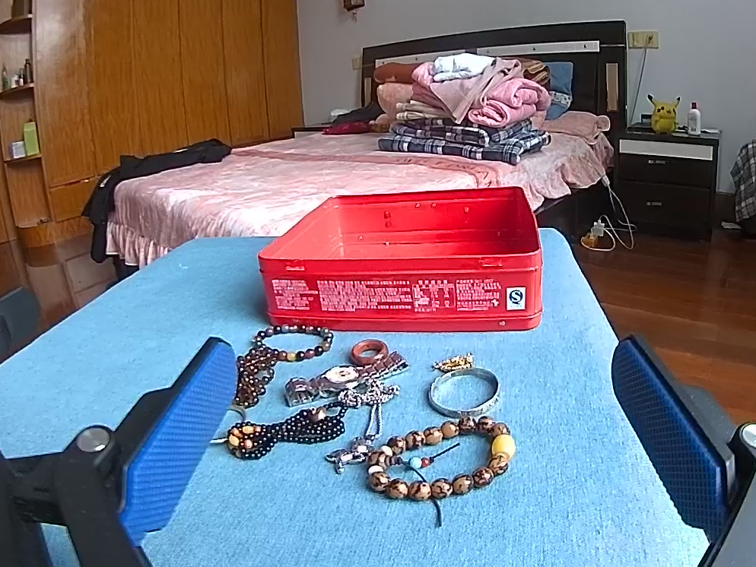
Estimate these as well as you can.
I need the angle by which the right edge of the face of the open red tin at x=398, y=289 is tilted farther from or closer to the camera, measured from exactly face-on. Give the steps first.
Normal (right, down, forward): (-0.22, 0.40, -0.89)
Result: Closer by 11 deg.

